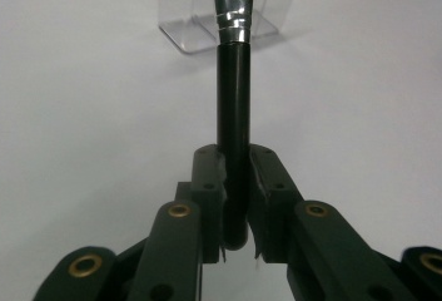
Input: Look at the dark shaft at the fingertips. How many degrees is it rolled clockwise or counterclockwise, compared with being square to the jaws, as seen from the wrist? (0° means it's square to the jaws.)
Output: 4° CCW.
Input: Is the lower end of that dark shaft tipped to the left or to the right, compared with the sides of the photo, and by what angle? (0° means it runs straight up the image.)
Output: 3° right.
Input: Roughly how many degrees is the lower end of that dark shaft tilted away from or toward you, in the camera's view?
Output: 12° away.
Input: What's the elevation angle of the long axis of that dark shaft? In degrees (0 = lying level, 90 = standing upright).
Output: 46°.
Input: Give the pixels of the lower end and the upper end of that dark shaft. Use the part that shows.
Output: x=239, y=249 and x=230, y=43
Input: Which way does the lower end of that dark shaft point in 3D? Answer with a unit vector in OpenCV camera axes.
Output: [0.06, 0.98, 0.19]
